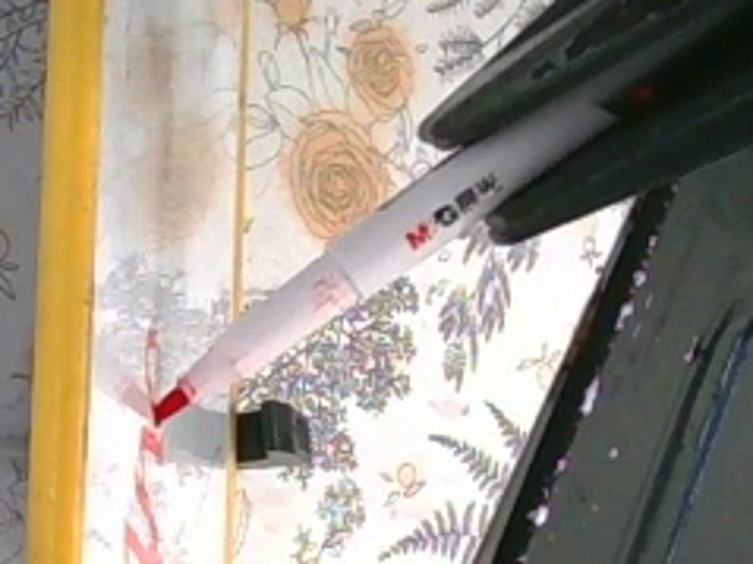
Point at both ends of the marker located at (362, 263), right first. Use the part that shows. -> (592, 93) and (151, 417)
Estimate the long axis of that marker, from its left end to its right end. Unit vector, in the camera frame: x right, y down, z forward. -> (0.81, -0.59, -0.05)
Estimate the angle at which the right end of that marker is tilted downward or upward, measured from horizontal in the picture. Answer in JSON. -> {"direction": "up", "degrees": 36}
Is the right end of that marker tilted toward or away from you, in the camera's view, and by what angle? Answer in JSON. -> {"direction": "toward", "degrees": 3}
